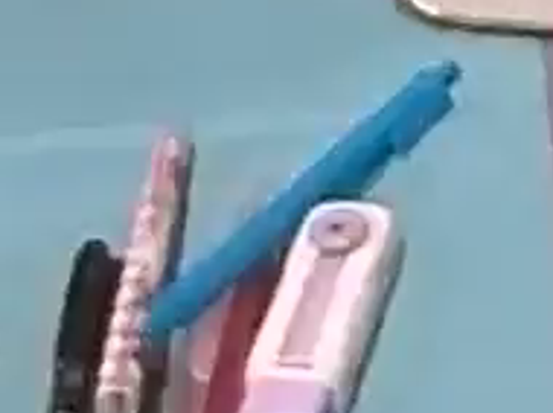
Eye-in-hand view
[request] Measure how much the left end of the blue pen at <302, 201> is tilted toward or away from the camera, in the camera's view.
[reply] Toward the camera by 41°
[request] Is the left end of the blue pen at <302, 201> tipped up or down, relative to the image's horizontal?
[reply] Down
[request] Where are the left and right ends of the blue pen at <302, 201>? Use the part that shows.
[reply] <142, 330> and <461, 72>
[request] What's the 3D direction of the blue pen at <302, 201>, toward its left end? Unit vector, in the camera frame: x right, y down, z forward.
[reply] (-0.60, 0.49, -0.63)
